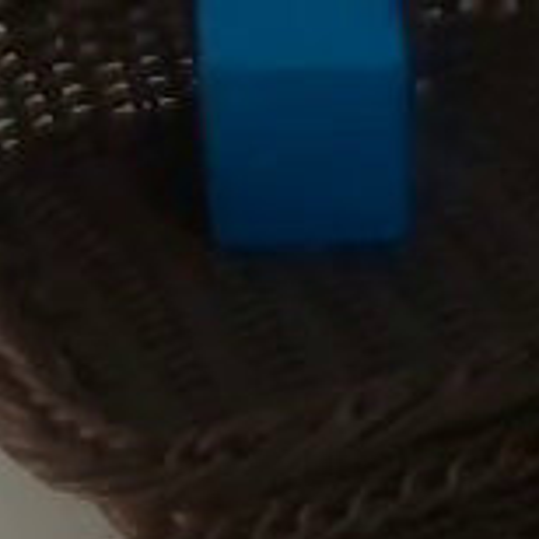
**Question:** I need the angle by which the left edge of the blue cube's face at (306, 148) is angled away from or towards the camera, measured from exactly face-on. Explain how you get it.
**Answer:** Normal (right, down, forward): x=0.06, y=0.57, z=-0.82
Result: 5 deg towards

